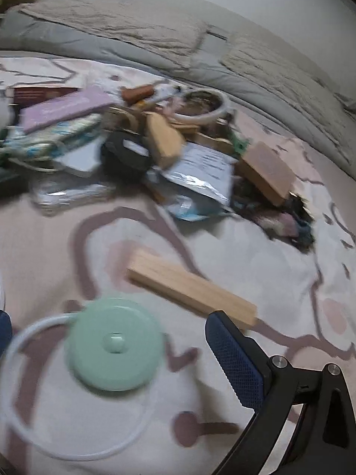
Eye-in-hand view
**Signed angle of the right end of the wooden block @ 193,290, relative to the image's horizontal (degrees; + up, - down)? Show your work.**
Ends: right 257,318; left 129,261
Result: -24

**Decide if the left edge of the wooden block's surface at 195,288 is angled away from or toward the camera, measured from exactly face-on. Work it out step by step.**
Normal (right, down, forward): (0.33, -0.61, -0.73)
Result: Toward

